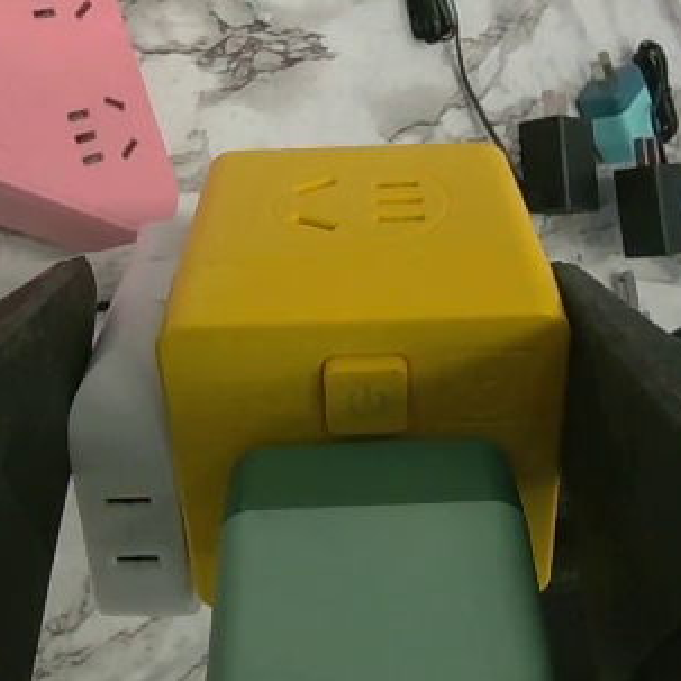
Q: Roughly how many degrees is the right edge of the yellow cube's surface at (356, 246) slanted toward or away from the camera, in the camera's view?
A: 0°
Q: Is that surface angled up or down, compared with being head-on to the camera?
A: Up
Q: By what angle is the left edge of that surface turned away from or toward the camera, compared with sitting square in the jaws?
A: 0°
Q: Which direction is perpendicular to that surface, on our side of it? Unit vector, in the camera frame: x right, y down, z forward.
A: (-0.01, -0.74, -0.67)
